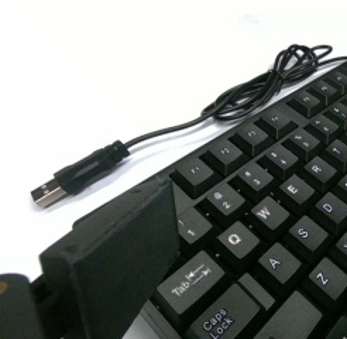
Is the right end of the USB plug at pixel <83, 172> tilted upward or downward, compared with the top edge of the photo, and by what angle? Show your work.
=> Ends: right <125, 146>; left <36, 203>
Result: 33° up
